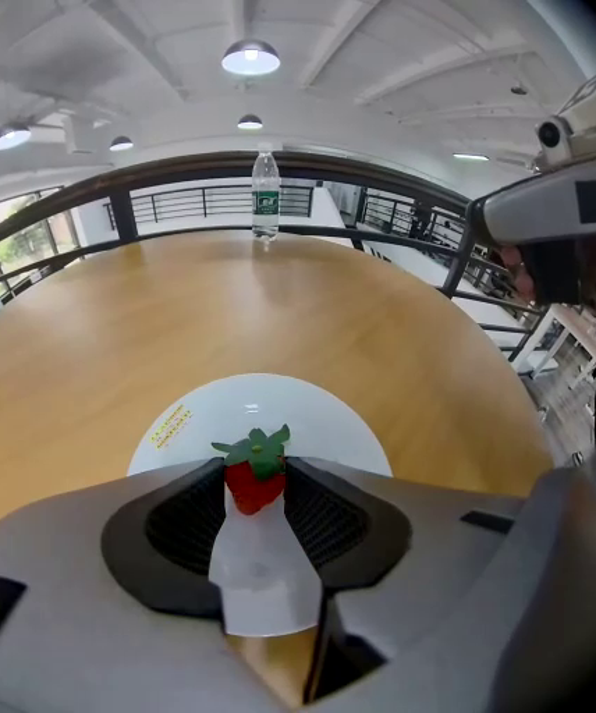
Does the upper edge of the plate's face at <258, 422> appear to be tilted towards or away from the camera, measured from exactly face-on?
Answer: away
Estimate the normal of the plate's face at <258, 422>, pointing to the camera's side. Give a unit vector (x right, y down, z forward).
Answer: (0.13, -0.71, -0.69)
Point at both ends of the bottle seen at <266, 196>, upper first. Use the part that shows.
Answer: <266, 151> and <265, 238>
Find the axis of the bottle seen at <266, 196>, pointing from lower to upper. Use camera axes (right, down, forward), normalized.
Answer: (0.13, -0.77, -0.63)
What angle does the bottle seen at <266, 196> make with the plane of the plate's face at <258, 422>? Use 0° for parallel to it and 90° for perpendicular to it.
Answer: 85 deg
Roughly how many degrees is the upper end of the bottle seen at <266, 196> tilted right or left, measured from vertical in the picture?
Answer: right by 1 deg
